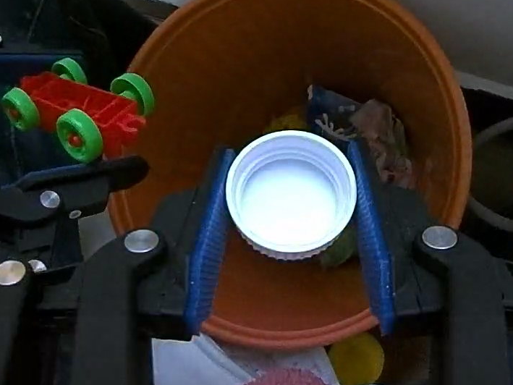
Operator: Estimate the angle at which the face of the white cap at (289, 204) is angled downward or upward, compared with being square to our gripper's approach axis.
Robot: 39 degrees up
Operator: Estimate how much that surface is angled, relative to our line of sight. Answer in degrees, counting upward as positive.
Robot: 4
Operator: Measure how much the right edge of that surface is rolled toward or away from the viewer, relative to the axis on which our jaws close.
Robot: 1 degree away
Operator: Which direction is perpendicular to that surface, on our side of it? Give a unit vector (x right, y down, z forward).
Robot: x=-0.05, y=-0.10, z=-0.99
